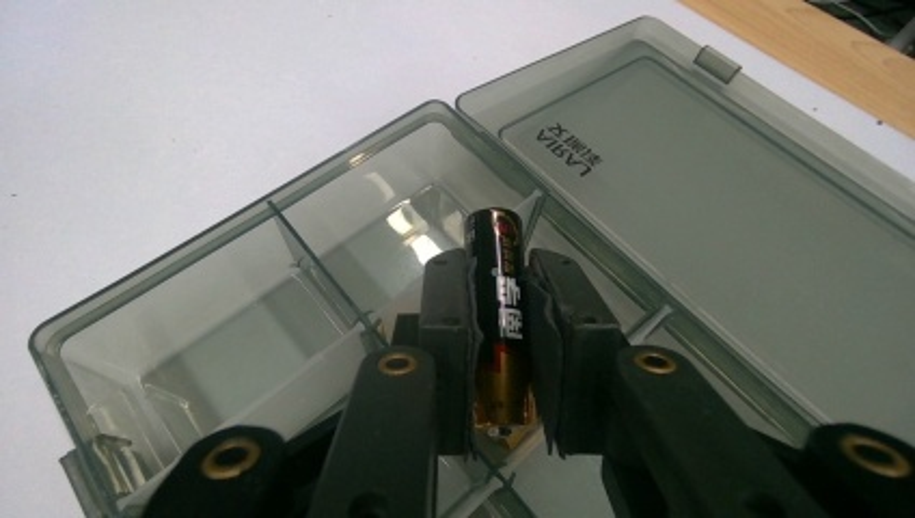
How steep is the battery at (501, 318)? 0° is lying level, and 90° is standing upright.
2 degrees
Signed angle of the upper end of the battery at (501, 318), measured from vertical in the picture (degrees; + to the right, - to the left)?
-3
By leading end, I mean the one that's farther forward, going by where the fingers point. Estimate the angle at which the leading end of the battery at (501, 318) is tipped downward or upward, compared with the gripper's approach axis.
42 degrees up
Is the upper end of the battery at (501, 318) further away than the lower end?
Yes
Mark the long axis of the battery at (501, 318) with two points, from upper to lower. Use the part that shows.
(495, 208) and (508, 434)
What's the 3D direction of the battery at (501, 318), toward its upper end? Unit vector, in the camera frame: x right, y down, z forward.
[0.00, -0.86, 0.51]
